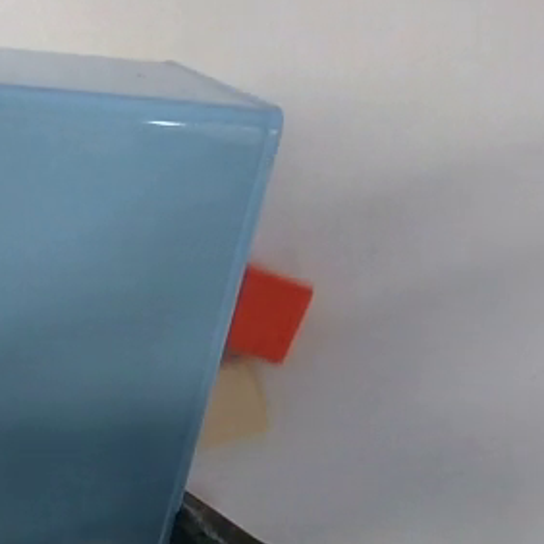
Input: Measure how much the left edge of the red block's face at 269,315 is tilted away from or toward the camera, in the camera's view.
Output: toward by 6°
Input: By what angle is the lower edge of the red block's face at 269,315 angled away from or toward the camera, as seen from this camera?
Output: toward by 2°
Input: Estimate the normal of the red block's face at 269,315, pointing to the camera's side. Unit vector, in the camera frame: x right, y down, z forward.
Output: x=0.11, y=-0.09, z=-0.99
